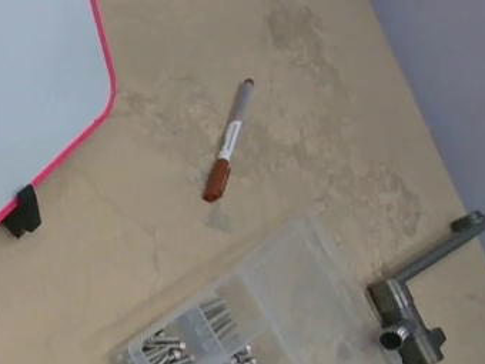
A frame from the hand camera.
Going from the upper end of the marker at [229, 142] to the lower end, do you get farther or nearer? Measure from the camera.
nearer
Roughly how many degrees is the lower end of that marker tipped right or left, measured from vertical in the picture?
17° left
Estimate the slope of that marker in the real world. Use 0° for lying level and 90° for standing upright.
3°
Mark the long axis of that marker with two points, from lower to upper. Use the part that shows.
[211, 202] and [248, 78]
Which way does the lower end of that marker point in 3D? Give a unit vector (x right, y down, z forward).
x=-0.15, y=0.69, z=-0.70
